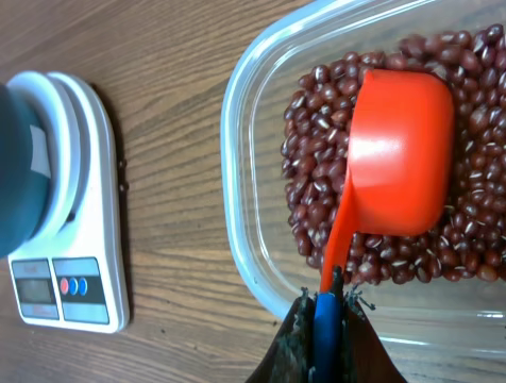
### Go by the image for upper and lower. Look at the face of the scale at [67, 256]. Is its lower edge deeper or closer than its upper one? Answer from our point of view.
Deeper.

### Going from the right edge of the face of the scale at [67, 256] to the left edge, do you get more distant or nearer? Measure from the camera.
More distant.

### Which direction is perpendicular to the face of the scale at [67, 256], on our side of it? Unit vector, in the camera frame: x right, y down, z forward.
[-0.62, 0.12, -0.77]

